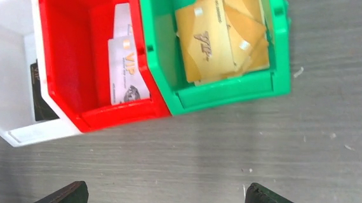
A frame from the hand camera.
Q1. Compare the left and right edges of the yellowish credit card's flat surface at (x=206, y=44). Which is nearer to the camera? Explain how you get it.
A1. Normal (right, down, forward): (-0.32, -0.14, -0.94)
Result: right

